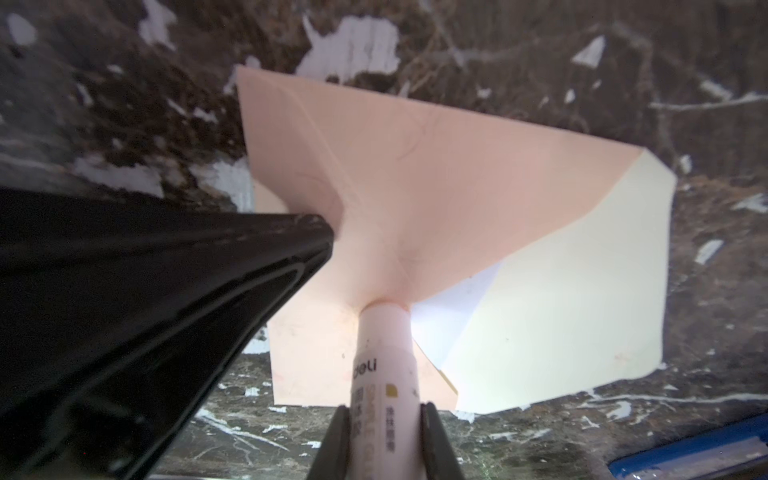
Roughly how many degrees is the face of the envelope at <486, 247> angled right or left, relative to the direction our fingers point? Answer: Right by 1°
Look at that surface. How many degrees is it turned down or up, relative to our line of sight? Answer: Down by 39°
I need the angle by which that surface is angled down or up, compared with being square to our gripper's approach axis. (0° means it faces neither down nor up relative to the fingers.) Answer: Down by 9°
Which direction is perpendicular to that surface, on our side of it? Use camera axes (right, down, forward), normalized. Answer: [0.03, 0.58, -0.81]
